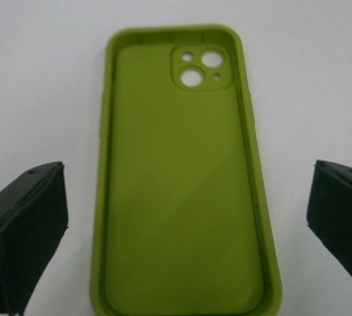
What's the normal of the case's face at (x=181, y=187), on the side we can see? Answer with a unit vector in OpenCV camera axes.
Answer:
(0.01, -0.38, -0.93)
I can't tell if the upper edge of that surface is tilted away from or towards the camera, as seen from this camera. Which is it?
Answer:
away
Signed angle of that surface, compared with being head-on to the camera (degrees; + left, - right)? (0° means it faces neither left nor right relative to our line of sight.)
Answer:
-2
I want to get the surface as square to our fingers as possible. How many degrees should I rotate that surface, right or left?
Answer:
turn it right by 4°
